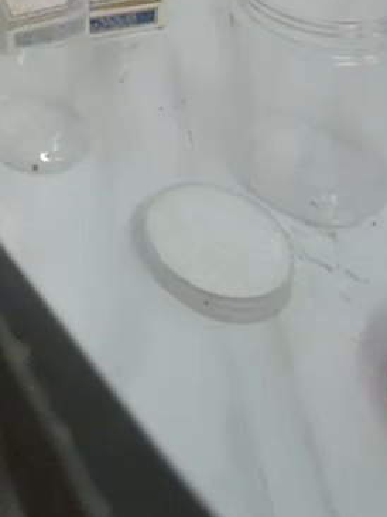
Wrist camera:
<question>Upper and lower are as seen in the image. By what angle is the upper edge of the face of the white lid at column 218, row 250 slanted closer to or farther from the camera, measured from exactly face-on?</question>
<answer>farther by 45°</answer>
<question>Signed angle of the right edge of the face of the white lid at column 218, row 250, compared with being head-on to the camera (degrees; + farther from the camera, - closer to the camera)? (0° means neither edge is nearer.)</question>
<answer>9</answer>
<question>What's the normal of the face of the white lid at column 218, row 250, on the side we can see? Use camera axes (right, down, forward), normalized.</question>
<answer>[0.10, -0.69, -0.72]</answer>
